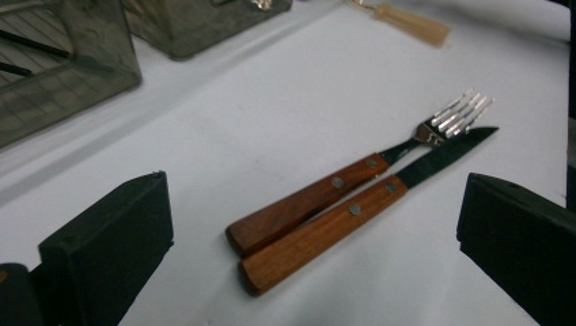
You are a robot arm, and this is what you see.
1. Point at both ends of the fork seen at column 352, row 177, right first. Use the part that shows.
column 492, row 97 and column 231, row 246
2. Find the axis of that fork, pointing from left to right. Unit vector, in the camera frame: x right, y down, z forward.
(0.78, -0.36, 0.51)
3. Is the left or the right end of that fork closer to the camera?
Left.
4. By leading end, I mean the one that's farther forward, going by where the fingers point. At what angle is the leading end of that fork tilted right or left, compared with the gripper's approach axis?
53° right.
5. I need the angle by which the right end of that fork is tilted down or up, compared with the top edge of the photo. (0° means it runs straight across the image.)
30° up.
